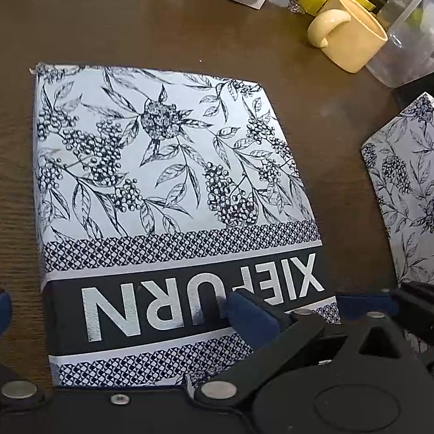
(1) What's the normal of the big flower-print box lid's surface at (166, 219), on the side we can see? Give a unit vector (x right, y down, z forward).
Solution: [0.47, -0.37, -0.80]
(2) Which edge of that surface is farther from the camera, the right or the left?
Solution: the right edge
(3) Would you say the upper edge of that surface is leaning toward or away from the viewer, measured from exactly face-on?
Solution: away from the viewer
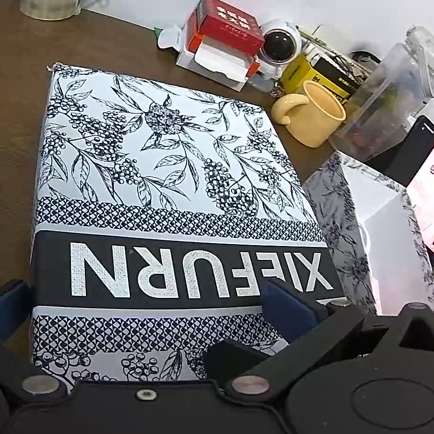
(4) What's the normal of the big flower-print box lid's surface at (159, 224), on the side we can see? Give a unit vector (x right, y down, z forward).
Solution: [0.45, -0.55, -0.70]
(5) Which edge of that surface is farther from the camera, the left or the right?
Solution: the right edge
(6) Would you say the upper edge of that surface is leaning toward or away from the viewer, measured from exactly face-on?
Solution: away from the viewer
